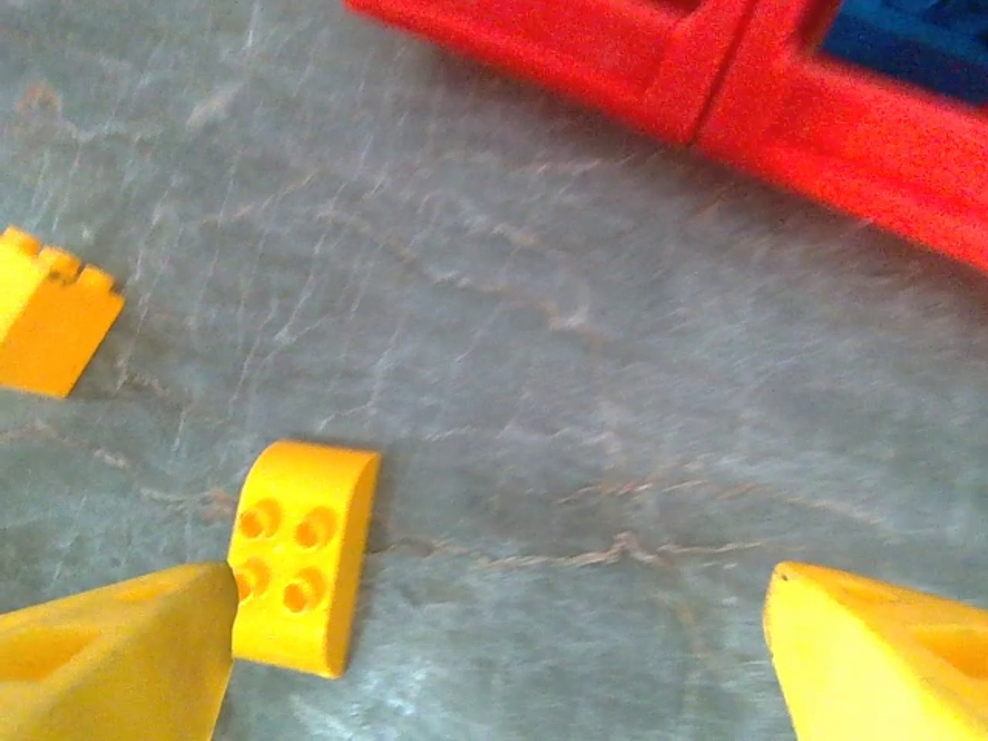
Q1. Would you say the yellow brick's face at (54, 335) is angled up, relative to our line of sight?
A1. no

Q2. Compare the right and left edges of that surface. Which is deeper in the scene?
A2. right

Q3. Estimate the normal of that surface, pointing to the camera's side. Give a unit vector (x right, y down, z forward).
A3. (0.87, 0.44, -0.23)

